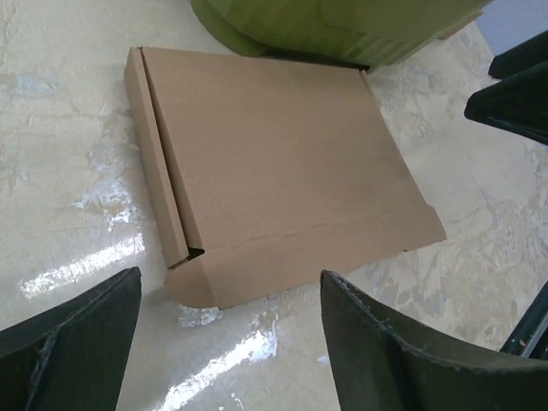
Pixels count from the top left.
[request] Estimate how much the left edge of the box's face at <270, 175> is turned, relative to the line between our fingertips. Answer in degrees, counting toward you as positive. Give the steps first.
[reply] Normal (right, down, forward): [0.50, -0.41, -0.76]
Line between the fingertips: [1.00, 0.01, 0.08]
Result: 25
